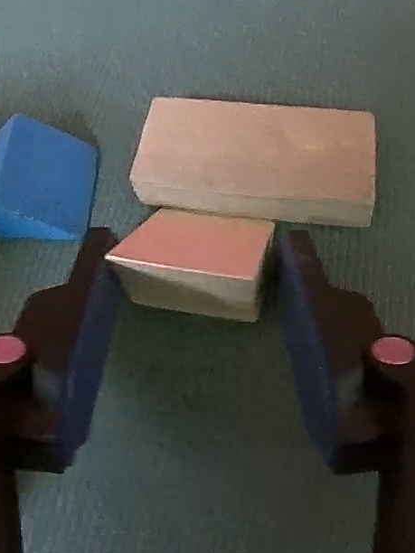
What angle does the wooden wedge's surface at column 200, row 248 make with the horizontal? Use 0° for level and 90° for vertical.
34°
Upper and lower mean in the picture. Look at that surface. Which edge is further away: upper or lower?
the upper edge
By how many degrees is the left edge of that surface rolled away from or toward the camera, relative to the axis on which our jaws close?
toward the camera by 3°
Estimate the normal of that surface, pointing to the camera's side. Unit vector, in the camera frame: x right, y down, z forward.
(0.07, -0.82, -0.57)
